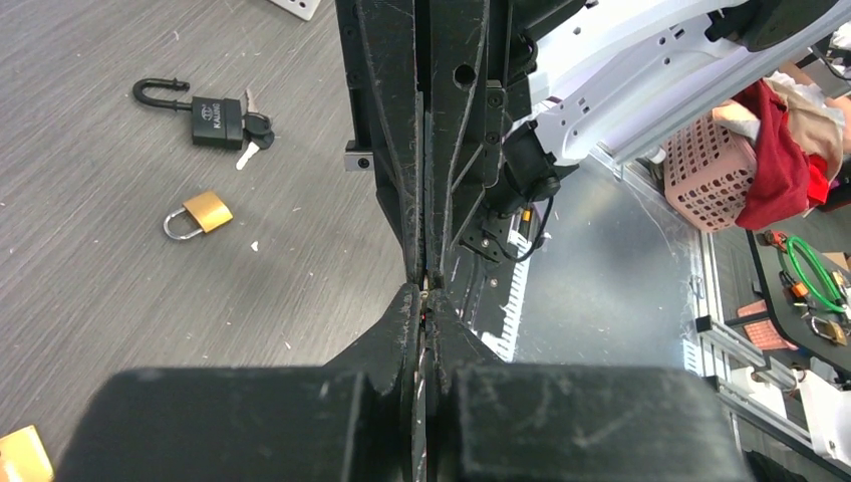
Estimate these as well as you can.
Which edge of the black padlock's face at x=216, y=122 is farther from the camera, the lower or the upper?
The upper edge.
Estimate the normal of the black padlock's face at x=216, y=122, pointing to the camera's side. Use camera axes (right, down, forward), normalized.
[0.40, -0.36, -0.85]
